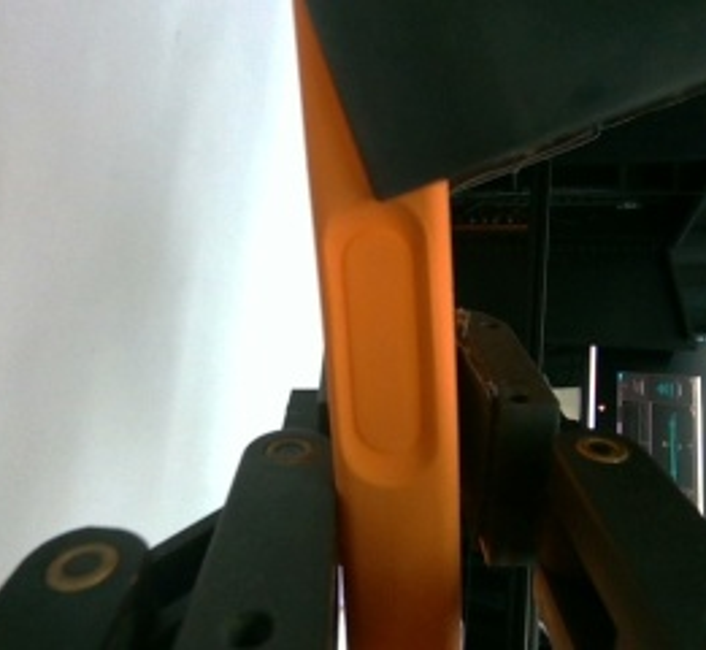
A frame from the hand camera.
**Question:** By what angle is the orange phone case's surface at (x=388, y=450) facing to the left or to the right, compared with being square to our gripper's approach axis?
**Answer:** 0°

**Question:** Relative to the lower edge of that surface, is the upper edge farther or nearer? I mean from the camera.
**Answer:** Nearer

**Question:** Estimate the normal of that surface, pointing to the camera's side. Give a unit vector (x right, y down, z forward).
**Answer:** x=-0.01, y=0.24, z=-0.97

